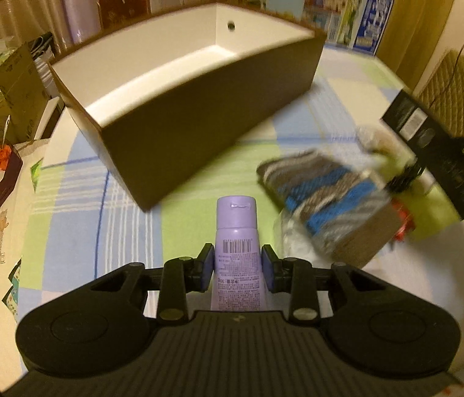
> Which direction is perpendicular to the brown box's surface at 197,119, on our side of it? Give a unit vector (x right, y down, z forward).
(0.73, 0.61, -0.30)
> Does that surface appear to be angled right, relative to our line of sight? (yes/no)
Yes.
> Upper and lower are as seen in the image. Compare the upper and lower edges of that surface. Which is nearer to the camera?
Upper.
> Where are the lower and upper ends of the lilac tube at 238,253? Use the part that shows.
240,311 and 236,195
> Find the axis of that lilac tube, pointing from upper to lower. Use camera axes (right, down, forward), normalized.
(0.02, 0.89, -0.45)
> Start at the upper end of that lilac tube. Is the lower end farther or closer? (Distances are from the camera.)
Closer.
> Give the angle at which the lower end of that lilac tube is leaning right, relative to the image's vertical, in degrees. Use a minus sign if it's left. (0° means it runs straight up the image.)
2
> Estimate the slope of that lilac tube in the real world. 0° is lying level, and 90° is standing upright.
3 degrees.
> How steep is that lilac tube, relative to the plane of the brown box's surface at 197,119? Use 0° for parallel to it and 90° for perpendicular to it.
44 degrees.
